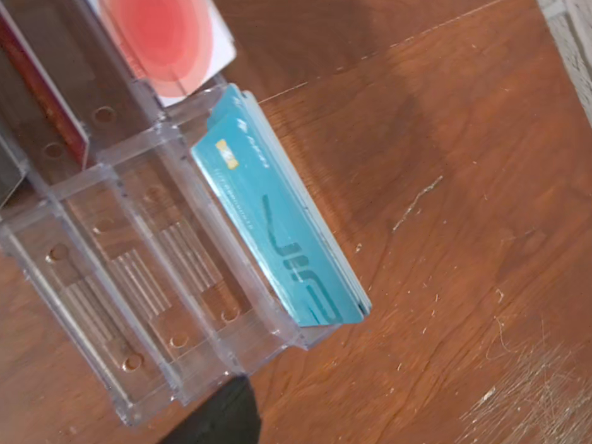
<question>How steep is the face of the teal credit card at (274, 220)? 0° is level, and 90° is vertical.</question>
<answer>67°</answer>
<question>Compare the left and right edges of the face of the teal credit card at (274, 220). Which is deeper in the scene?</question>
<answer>the left edge</answer>
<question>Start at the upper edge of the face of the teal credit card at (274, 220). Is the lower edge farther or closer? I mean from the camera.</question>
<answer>farther</answer>
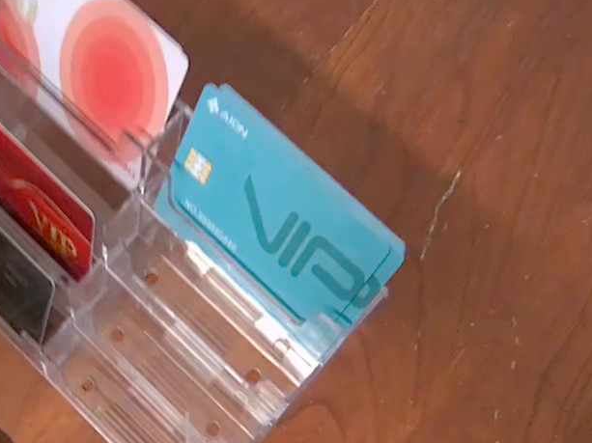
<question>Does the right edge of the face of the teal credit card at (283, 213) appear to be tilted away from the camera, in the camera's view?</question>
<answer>no</answer>
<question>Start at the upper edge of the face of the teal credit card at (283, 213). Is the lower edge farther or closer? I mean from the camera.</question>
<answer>farther</answer>
